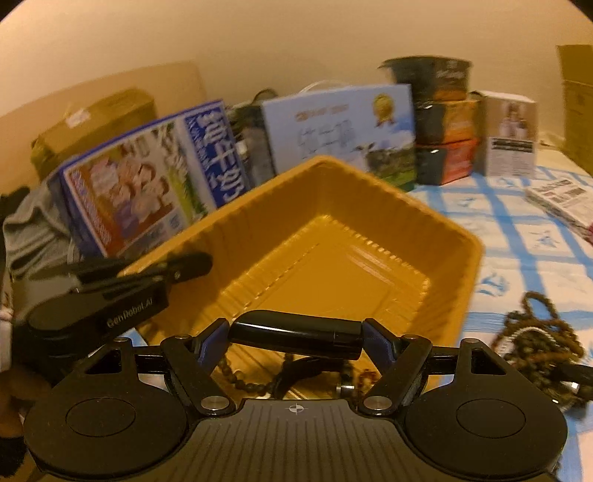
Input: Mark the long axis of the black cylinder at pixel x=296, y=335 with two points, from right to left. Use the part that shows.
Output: x=362, y=343 and x=230, y=324
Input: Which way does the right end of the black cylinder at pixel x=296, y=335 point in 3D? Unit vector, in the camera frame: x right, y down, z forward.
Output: x=0.99, y=0.15, z=-0.03
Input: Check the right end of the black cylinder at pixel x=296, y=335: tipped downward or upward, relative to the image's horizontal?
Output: downward
